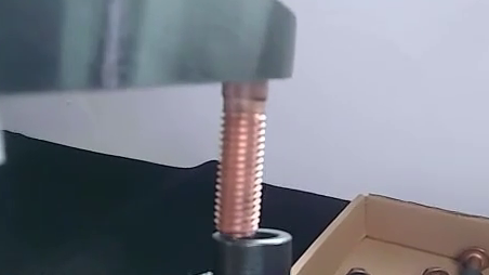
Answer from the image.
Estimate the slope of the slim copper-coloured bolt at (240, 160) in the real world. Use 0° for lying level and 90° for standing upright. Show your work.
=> Ends: lower (235, 237); upper (246, 81)
Axis, upper to lower (right, down, forward): (-0.08, 0.98, 0.18)
Up: (-0.03, -0.94, -0.33)
Result: 79 degrees
